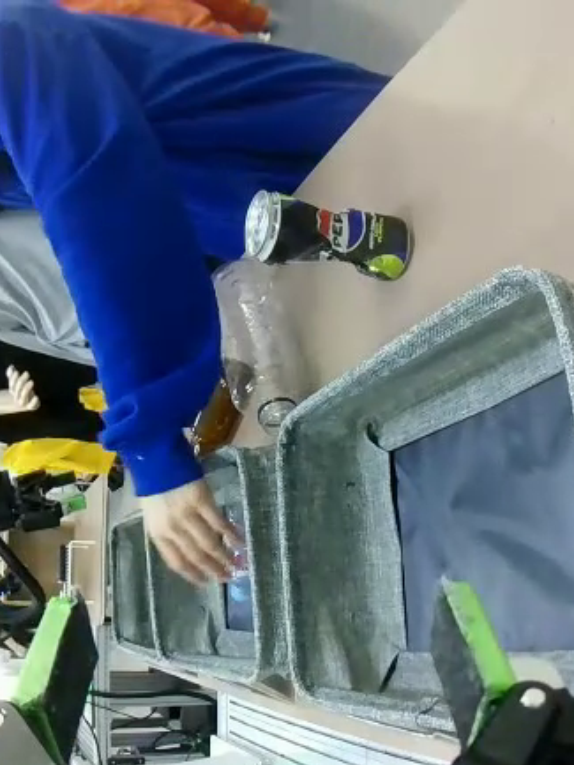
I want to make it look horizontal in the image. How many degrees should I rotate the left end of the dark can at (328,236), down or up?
turn it 9 deg down
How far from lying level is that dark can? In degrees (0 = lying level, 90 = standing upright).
85 deg
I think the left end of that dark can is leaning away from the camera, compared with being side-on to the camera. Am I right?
nope
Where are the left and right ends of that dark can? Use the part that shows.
(245,224) and (411,251)
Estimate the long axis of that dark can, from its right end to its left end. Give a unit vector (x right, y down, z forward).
(-0.92, -0.05, -0.38)
